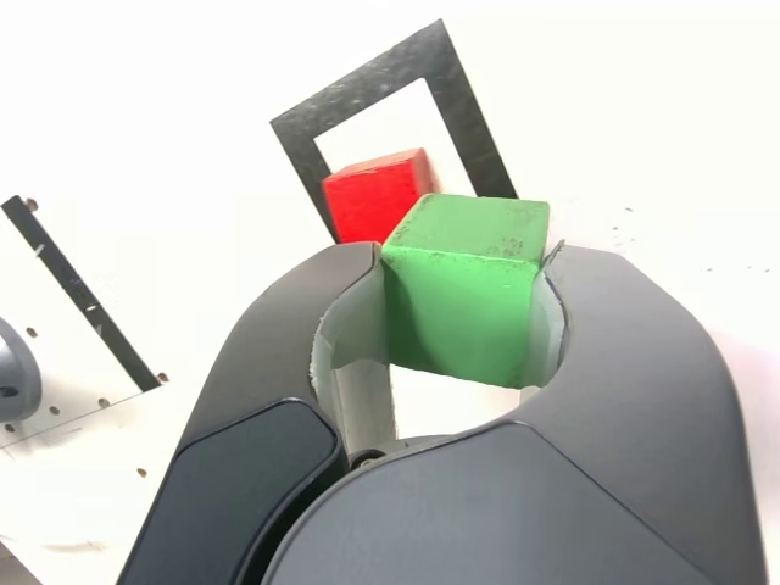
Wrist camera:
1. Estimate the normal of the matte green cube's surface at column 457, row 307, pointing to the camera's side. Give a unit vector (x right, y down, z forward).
x=-0.33, y=0.39, z=-0.86
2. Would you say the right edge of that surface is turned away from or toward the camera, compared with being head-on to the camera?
toward the camera
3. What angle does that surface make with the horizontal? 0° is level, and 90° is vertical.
8°
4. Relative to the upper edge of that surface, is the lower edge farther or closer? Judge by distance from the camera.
farther
